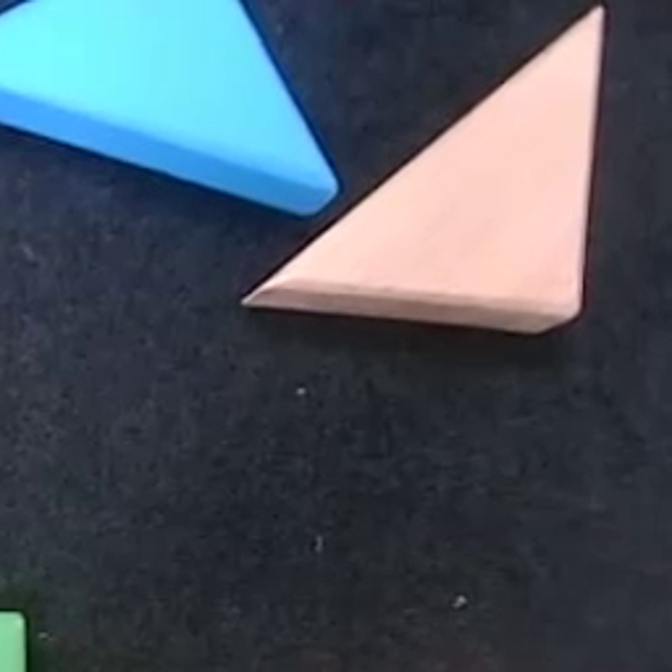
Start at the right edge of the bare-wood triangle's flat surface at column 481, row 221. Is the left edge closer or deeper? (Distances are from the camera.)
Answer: Closer.
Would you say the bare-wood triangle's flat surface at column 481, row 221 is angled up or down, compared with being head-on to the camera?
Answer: Up.
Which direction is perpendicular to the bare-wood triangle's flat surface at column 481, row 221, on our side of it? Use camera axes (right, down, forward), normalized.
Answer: x=0.39, y=-0.20, z=-0.90
